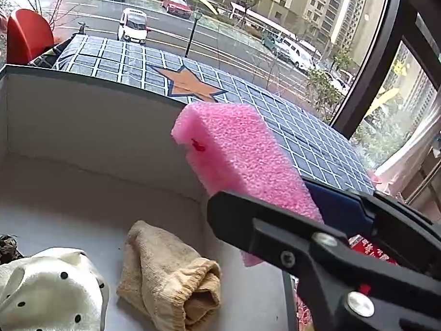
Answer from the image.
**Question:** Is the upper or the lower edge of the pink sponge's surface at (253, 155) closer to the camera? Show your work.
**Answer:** Normal (right, down, forward): (0.51, -0.59, -0.62)
Result: the lower edge

